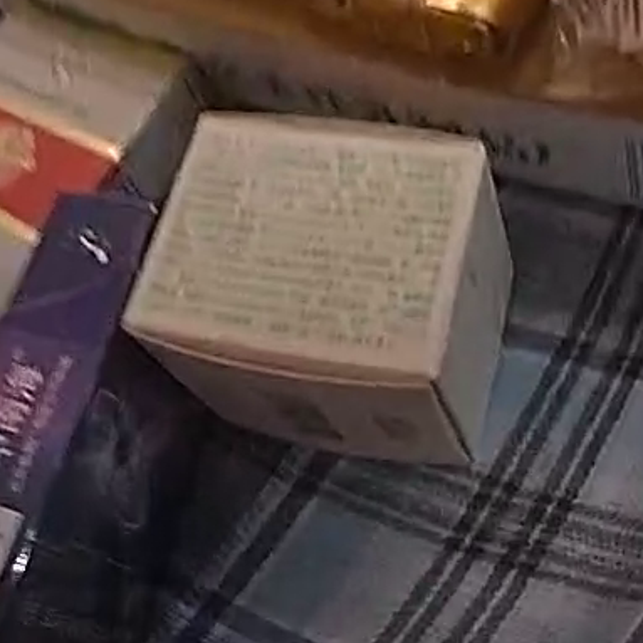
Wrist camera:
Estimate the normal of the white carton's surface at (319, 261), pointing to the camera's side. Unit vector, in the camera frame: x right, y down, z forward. x=-0.25, y=-0.37, z=-0.90
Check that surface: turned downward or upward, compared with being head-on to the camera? up
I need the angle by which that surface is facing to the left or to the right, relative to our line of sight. 16 degrees left
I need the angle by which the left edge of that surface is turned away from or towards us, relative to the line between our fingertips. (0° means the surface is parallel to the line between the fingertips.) 16 degrees away
